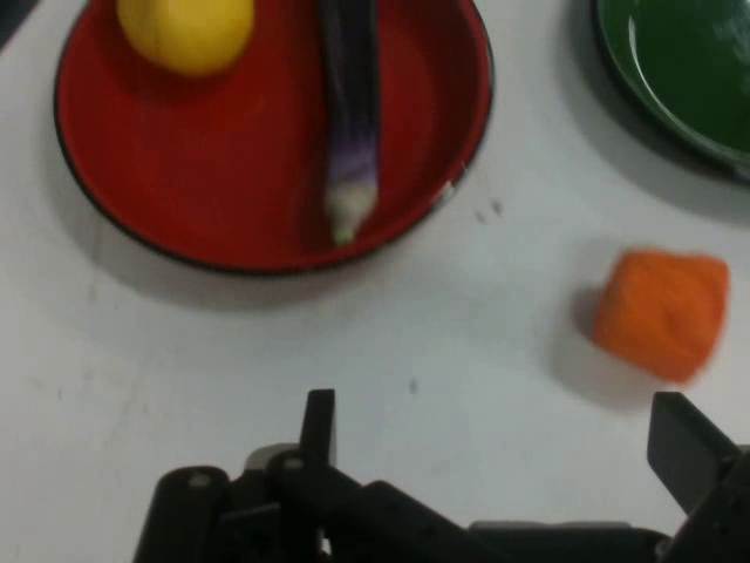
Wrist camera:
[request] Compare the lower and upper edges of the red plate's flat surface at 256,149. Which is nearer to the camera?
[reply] Lower.
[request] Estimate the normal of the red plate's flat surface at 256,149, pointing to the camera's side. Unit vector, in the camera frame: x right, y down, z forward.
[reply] x=-0.01, y=-0.38, z=-0.93
